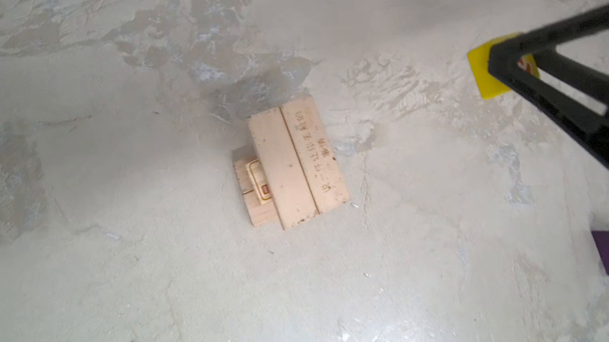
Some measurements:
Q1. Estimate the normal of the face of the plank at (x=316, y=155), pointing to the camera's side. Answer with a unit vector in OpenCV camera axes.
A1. (0.20, -0.14, -0.97)

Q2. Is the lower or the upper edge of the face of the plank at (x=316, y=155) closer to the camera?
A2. lower

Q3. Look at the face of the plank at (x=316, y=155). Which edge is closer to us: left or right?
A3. left

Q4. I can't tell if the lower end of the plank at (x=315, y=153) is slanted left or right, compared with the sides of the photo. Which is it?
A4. right

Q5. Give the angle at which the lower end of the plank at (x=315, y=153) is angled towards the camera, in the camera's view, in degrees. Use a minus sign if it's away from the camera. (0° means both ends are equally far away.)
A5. 6

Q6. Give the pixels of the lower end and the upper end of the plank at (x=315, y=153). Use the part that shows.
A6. (x=335, y=208) and (x=295, y=99)

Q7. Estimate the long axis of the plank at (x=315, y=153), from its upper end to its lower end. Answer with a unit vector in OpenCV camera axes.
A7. (0.36, 0.93, -0.06)

